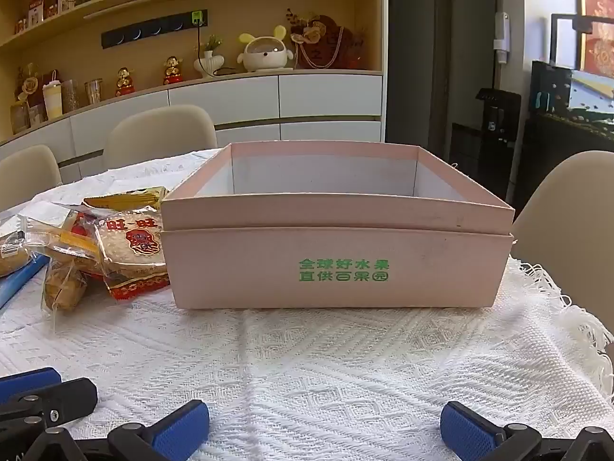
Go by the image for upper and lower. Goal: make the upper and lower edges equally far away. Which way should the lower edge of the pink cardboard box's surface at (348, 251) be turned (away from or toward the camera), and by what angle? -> Turn it 24 deg toward the camera.
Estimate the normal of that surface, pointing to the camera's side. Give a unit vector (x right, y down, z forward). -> x=0.00, y=0.36, z=-0.93
